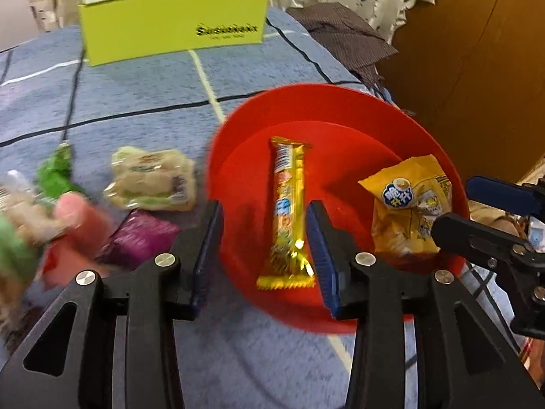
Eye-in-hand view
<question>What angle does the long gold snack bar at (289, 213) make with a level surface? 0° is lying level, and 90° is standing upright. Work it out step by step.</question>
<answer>Ends: upper (289, 137); lower (288, 289)
Axis, lower to upper (right, down, forward): [0.04, -0.88, 0.48]
Up: [0.18, -0.48, -0.86]
Result: 1 deg</answer>
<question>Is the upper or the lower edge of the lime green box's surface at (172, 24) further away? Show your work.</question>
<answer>Normal (right, down, forward): [0.40, 0.83, -0.39]
Result: lower</answer>
